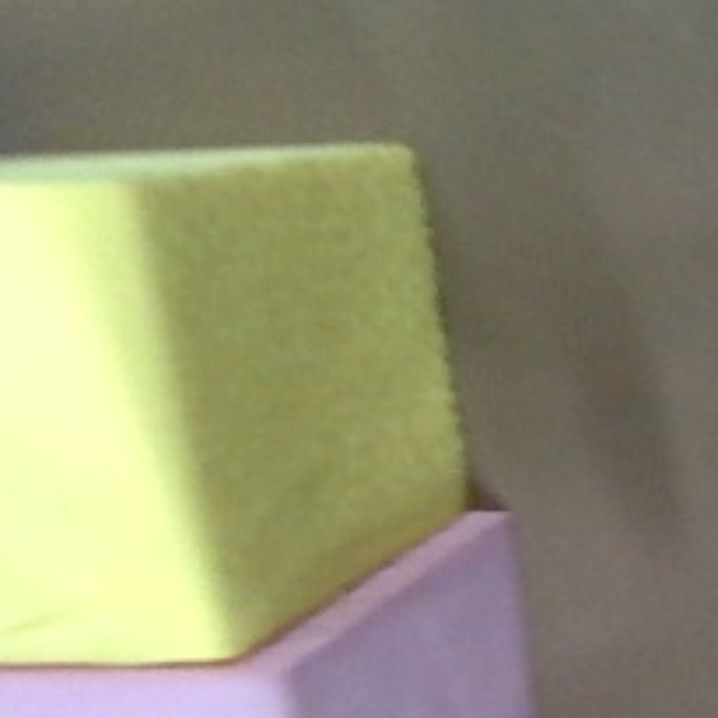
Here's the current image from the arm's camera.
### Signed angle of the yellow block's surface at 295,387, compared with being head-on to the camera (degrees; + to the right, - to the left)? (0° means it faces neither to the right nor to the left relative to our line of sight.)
55

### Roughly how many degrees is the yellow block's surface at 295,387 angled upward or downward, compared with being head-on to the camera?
Up by 4°

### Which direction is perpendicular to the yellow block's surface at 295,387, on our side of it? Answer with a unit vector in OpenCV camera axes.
(0.84, -0.04, -0.55)

